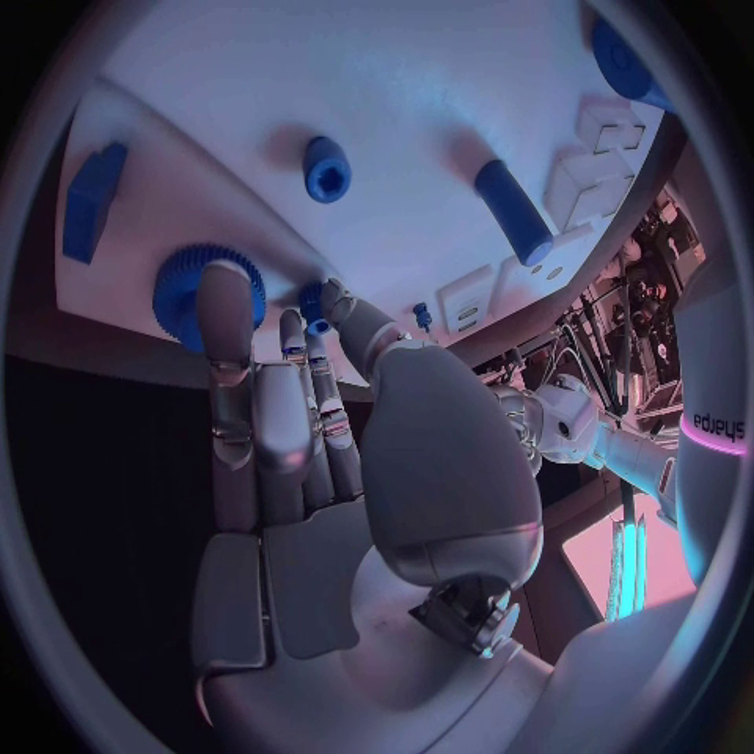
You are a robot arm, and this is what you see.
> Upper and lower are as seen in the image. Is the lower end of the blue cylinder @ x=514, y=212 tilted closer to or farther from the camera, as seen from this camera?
Closer.
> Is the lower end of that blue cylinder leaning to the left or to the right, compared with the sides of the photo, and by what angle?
32 deg right.
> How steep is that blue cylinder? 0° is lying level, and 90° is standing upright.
88 deg.
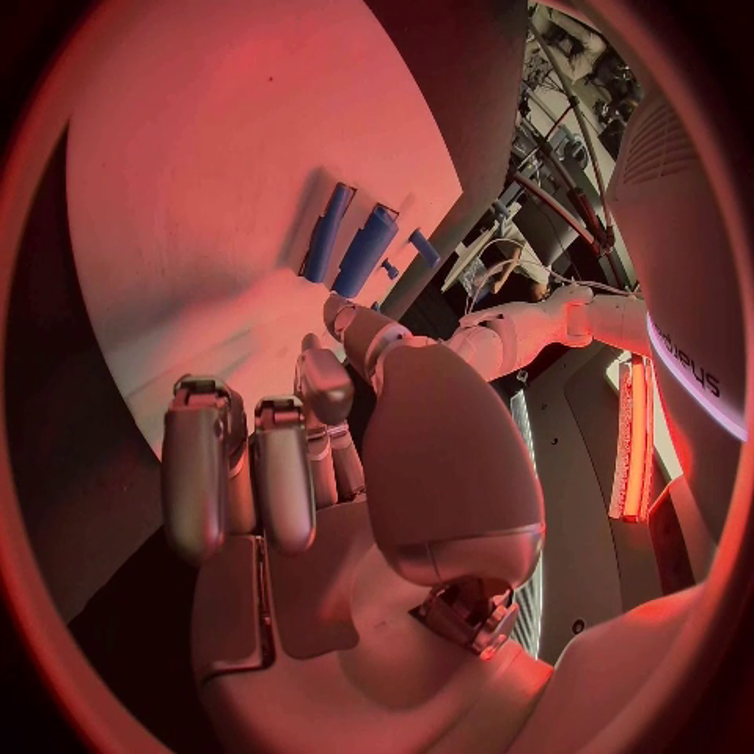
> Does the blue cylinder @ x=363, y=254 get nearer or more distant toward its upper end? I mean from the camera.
Nearer.
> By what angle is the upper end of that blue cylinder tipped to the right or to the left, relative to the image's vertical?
31 deg right.
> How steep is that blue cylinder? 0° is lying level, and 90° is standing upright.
0 deg.
